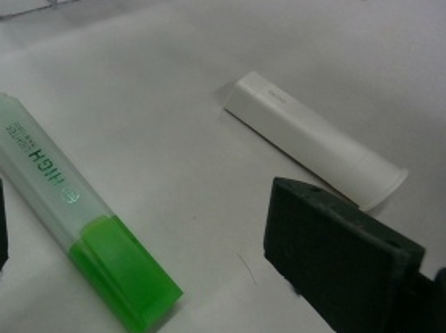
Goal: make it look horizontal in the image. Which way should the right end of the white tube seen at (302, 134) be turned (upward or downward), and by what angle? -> Turn it 36 deg upward.
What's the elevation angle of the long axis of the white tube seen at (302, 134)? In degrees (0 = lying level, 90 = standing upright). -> 2 deg.
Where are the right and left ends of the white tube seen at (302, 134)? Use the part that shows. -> (391, 198) and (226, 80)
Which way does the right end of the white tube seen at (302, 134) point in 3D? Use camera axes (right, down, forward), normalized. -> (0.75, 0.65, -0.13)
